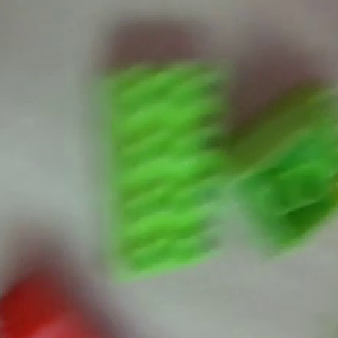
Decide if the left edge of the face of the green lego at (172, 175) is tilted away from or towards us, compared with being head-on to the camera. towards
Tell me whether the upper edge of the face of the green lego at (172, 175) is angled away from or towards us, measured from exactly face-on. towards
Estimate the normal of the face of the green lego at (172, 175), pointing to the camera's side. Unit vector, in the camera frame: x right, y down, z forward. (0.36, 0.20, -0.91)
